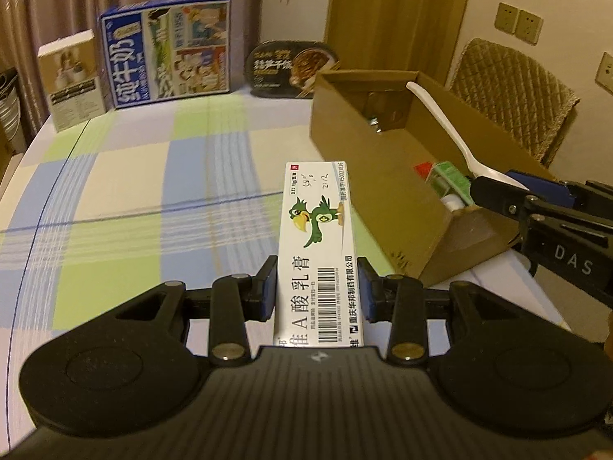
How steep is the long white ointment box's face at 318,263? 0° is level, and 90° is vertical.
10 degrees

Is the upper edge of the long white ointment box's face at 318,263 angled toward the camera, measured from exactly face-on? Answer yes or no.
No

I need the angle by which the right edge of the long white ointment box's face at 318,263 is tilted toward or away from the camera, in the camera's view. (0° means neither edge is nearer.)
Toward the camera by 1 degree

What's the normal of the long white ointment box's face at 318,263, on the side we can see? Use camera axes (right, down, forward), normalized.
(-0.05, -0.57, -0.82)

